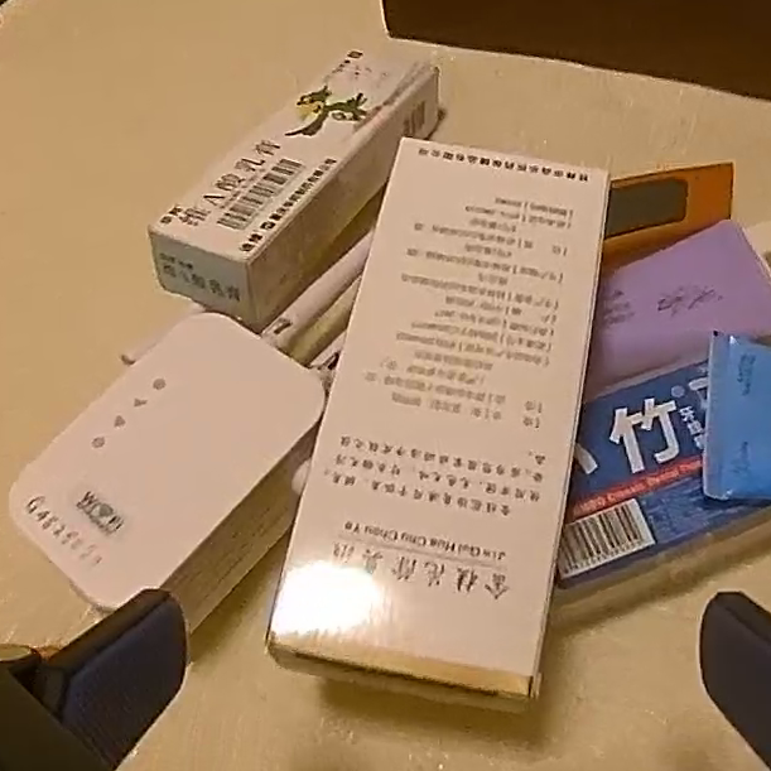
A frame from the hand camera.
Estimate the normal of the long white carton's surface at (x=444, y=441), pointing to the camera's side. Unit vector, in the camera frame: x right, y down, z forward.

[-0.04, -0.42, -0.91]

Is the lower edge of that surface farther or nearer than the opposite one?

Nearer

